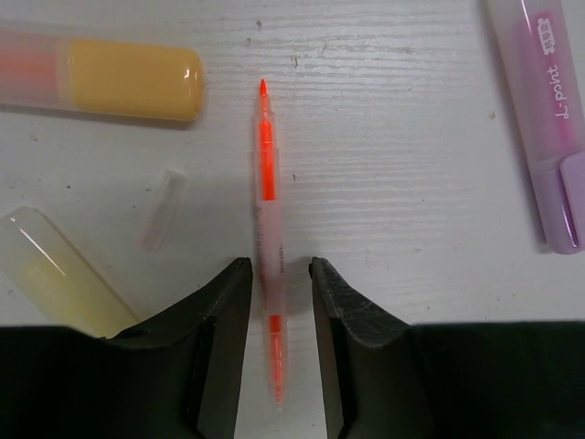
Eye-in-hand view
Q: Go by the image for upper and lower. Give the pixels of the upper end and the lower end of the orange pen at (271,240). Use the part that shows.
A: (262,80) and (280,406)
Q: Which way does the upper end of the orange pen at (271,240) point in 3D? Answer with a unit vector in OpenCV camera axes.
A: [-0.04, -0.97, -0.22]
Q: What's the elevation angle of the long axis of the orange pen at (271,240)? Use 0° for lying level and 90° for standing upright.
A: 1°
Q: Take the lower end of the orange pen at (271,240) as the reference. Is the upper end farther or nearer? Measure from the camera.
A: nearer
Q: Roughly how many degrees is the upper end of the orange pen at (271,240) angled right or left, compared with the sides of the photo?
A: 3° left
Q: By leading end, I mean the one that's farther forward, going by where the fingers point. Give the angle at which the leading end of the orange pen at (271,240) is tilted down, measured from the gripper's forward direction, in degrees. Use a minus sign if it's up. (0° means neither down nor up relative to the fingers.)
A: -53
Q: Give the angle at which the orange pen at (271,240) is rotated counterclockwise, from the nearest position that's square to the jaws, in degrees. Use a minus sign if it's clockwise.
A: 2
